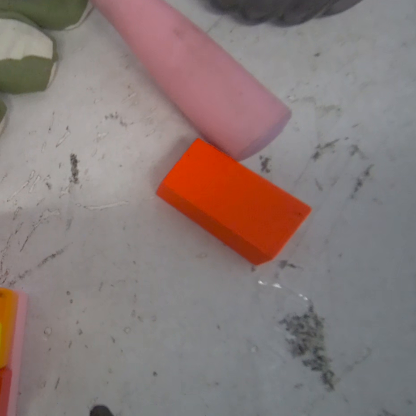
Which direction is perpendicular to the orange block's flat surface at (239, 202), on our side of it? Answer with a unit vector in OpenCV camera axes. x=0.31, y=-0.32, z=-0.89
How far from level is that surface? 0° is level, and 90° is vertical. 1 degree
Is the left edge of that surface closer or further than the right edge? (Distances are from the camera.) closer
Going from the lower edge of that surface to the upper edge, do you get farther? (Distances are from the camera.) yep
